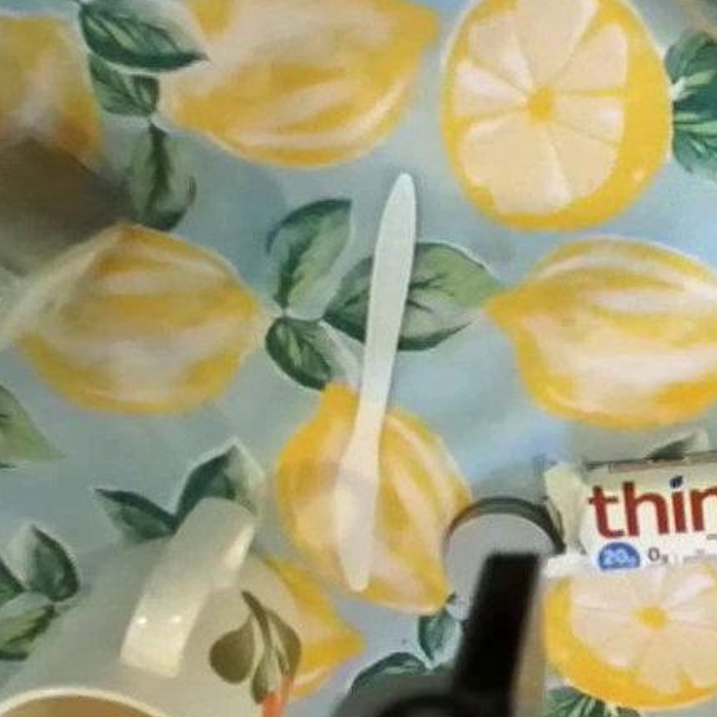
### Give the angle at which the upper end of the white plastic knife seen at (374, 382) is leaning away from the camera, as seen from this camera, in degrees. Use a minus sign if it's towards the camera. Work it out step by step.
Ends: upper (405, 174); lower (343, 589)
Axis, lower to upper (right, down, forward): [0.13, -0.92, -0.38]
Result: -24

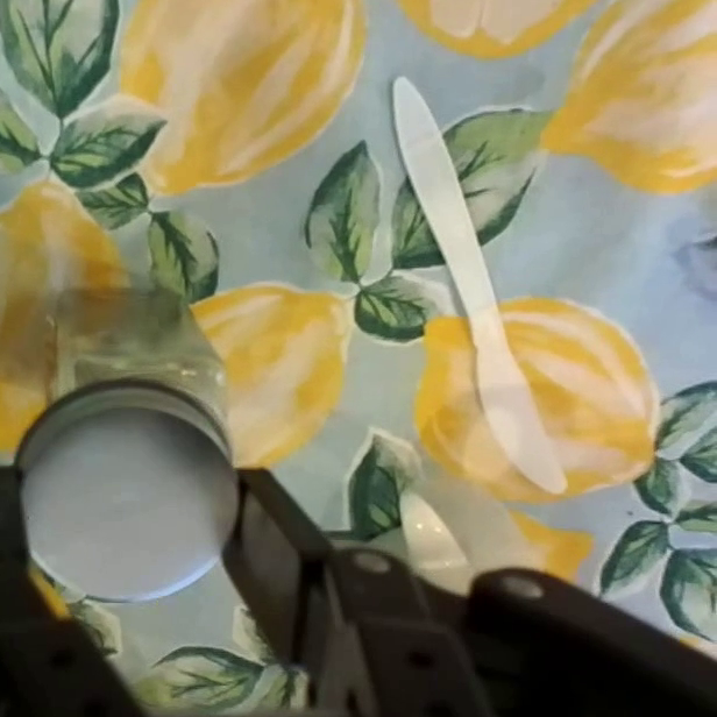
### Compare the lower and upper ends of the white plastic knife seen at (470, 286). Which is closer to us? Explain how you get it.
Ends: lower (540, 497); upper (401, 77)
Axis, upper to lower (right, down, forward): [0.31, 0.86, 0.41]
Result: Upper

